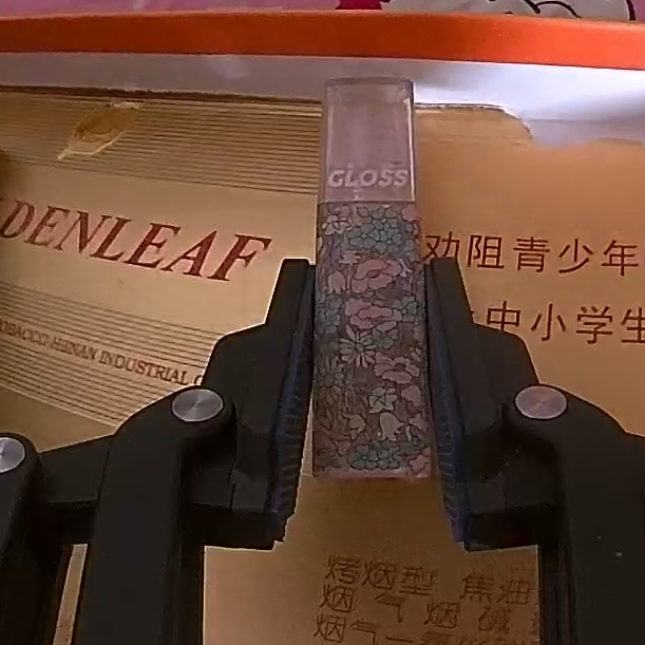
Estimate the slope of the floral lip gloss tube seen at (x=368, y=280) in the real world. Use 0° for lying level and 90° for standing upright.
4°
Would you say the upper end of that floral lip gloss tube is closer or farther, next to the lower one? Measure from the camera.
Farther
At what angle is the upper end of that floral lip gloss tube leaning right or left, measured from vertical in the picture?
Left by 2°
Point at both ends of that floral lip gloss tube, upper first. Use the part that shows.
(x=362, y=78) and (x=376, y=481)
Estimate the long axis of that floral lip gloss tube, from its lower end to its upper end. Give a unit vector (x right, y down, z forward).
x=0.00, y=-0.94, z=0.33
